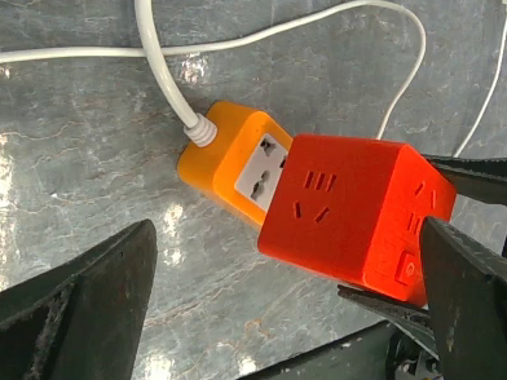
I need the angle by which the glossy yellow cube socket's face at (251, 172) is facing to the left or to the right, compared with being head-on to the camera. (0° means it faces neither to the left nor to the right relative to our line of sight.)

42° right

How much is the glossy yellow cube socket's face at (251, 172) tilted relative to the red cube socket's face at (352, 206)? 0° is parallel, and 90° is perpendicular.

89°

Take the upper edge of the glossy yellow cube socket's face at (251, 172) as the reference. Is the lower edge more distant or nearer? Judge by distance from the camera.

more distant

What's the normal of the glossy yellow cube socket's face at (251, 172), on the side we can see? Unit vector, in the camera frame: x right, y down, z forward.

[0.65, 0.24, -0.72]

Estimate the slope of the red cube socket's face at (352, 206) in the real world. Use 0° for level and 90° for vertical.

90°

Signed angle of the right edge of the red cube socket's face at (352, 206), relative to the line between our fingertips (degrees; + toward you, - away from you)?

35

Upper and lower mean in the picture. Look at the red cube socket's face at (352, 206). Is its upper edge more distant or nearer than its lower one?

more distant

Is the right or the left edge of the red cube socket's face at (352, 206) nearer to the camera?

right

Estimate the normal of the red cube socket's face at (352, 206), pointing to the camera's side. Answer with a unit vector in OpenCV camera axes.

[-0.64, -0.32, -0.70]

